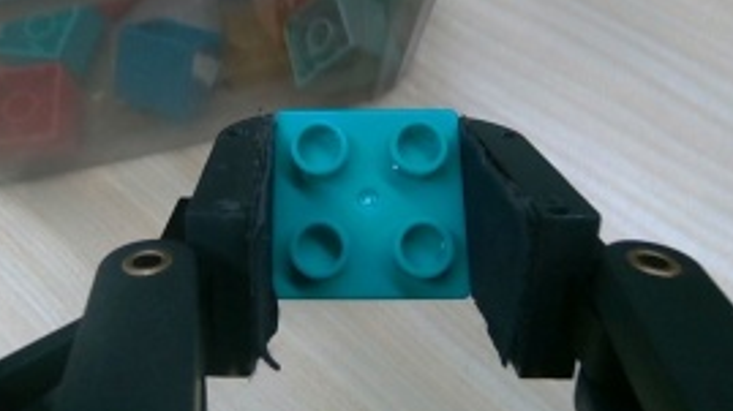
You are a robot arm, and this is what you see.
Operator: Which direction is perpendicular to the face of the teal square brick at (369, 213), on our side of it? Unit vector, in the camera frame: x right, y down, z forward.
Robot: x=0.09, y=-0.09, z=-0.99
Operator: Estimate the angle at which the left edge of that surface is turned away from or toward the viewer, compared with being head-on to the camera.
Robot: Toward by 5 deg
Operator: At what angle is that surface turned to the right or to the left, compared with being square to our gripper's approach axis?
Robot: 0 deg
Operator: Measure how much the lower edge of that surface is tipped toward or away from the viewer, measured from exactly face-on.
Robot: Toward by 5 deg
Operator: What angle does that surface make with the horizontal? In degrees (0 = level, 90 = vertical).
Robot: 13 deg
